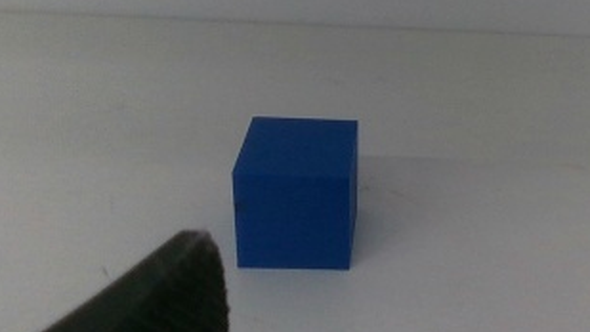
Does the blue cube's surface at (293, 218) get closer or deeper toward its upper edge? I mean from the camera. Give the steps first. Normal (right, down, forward): [-0.11, 0.56, -0.82]
Result: closer
